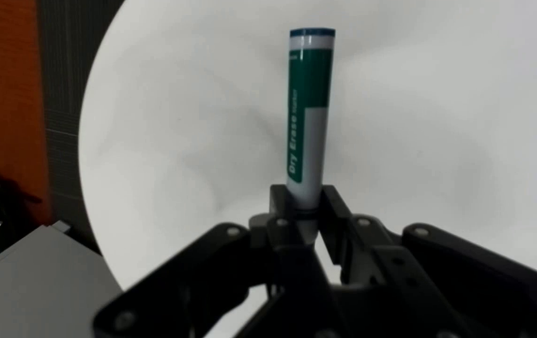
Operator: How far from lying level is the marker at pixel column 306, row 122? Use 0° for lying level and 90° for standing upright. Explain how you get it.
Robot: Ends: upper column 311, row 28; lower column 301, row 210
Axis, lower to upper (right, down, forward): (0.01, -0.94, -0.35)
Up: (-0.13, 0.35, -0.93)
Result: 0°
